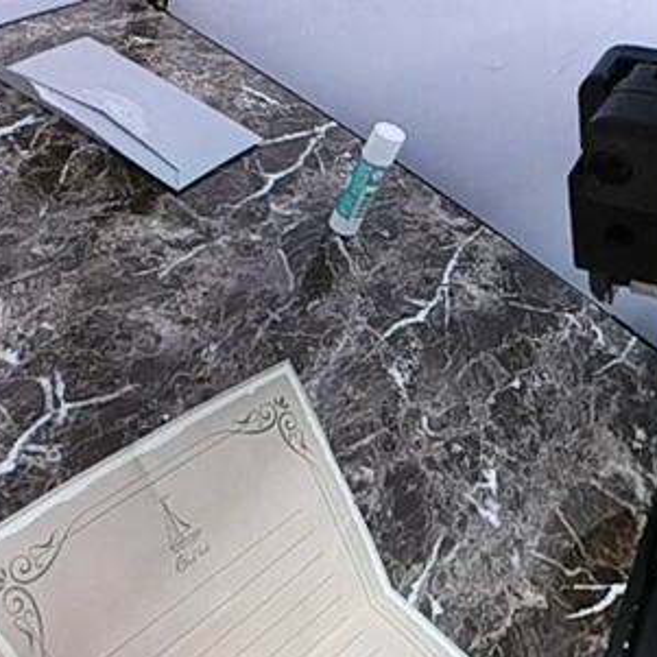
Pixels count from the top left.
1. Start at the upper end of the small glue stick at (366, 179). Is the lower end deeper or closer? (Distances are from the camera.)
Deeper.
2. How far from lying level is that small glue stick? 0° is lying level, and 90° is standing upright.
89°.
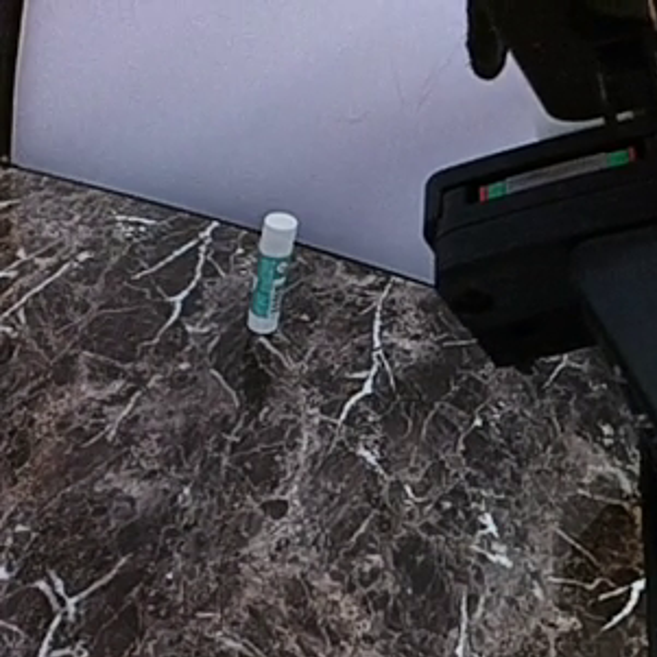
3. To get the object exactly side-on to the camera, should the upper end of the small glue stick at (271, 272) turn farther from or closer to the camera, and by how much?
Turn it 31° farther from the camera.
